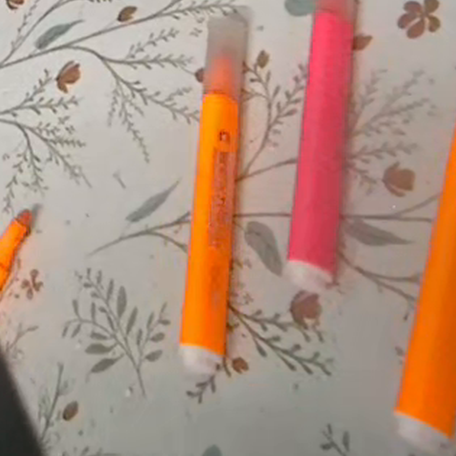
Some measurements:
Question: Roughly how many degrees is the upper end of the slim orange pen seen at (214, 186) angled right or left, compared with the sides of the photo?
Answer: 5 degrees right.

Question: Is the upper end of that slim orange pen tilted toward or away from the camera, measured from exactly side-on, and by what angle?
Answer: 24 degrees away from the camera.

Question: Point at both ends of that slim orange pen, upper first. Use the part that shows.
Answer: (228, 13) and (199, 375)

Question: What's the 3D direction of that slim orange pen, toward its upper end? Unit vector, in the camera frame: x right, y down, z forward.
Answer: (0.13, -0.92, 0.36)

